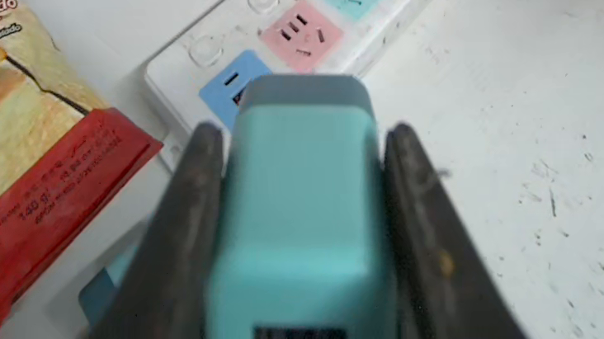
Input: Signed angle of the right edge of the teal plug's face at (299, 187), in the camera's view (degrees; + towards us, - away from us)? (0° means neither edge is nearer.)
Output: 7
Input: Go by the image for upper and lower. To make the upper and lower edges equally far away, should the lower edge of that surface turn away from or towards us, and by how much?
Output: turn it 45° away from us
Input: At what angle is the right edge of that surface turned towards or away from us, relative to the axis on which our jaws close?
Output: 5° towards us
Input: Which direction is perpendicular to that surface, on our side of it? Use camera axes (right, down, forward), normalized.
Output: x=-0.08, y=-0.72, z=-0.69
